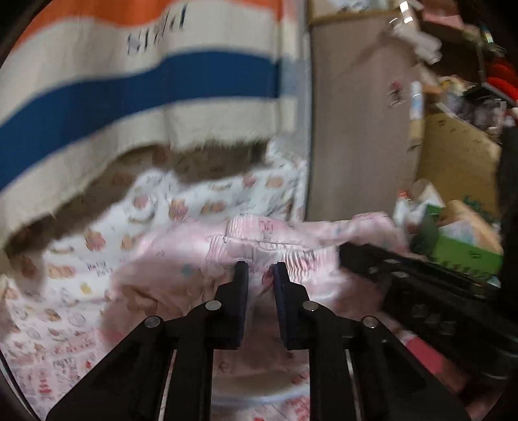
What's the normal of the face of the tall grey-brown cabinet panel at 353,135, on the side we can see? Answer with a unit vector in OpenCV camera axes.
(-0.76, 0.32, -0.57)
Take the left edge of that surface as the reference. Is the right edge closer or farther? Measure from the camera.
Closer.
